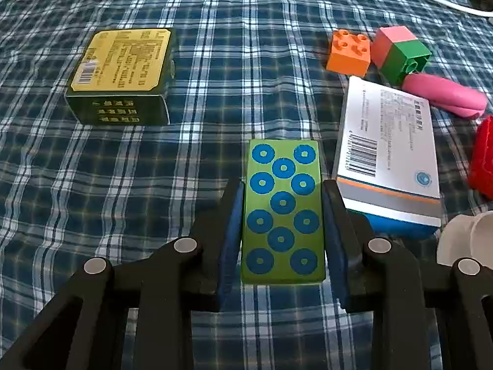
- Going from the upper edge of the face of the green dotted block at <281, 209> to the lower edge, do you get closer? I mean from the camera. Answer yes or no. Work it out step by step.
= Normal (right, down, forward): x=-0.07, y=-0.40, z=-0.91
Result: Yes
